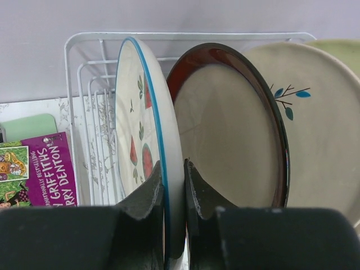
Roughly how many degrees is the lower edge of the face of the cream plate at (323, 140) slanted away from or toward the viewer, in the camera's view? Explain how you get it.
Normal (right, down, forward): (-0.85, 0.00, -0.52)
Result: 1° away
